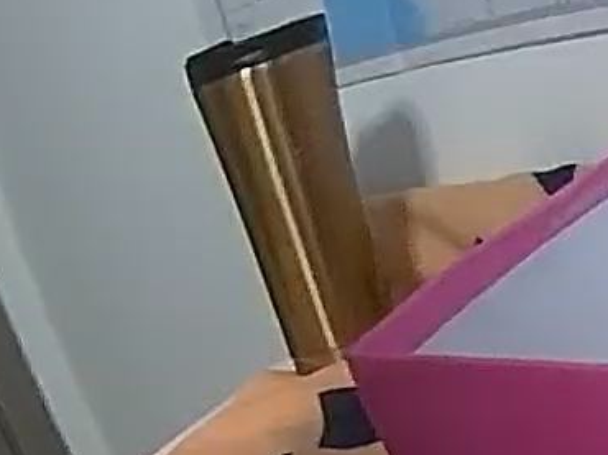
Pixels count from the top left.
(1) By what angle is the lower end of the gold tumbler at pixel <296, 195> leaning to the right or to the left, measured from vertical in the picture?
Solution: 16 degrees right
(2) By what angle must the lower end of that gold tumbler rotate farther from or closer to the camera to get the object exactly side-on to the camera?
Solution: Turn it 12 degrees closer to the camera
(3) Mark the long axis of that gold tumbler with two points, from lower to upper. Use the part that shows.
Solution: <347, 357> and <254, 31>
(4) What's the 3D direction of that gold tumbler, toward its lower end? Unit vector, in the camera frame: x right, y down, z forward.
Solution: [0.31, 0.92, 0.24]
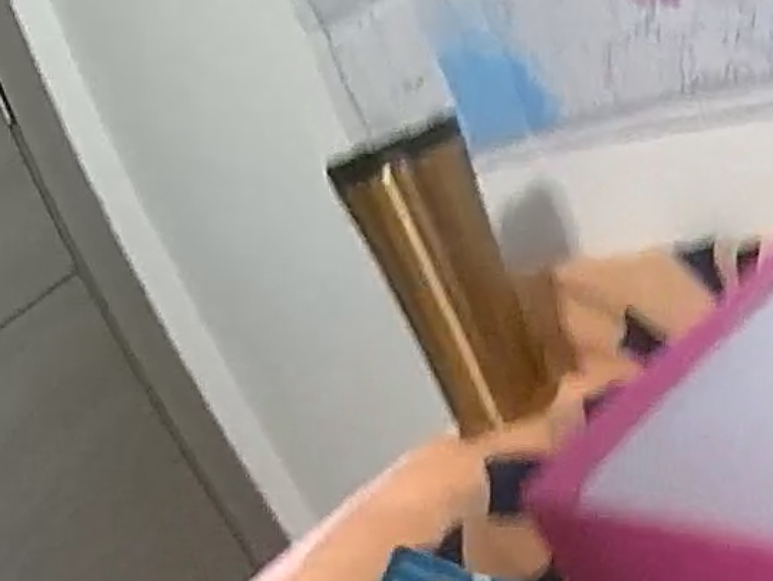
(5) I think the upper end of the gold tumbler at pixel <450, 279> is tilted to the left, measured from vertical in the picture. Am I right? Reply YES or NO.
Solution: YES
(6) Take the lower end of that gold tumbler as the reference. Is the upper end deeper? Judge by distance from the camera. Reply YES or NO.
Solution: NO
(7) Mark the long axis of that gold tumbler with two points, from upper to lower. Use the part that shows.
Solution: <386, 139> and <516, 420>
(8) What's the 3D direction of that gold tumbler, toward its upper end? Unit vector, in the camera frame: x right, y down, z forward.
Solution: [-0.44, -0.87, -0.22]
